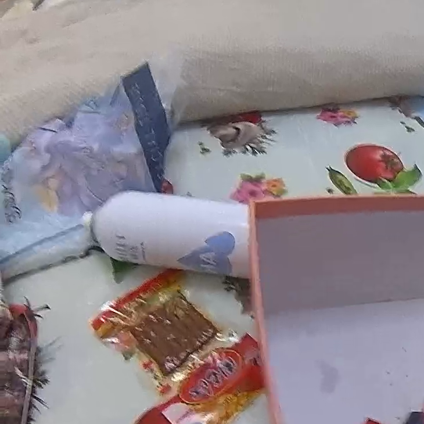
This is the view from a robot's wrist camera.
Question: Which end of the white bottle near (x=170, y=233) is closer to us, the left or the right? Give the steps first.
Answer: Ends: right (x=255, y=247); left (x=87, y=220)
Axis, left to right (right, down, forward): [0.94, 0.17, -0.29]
Result: The right end.

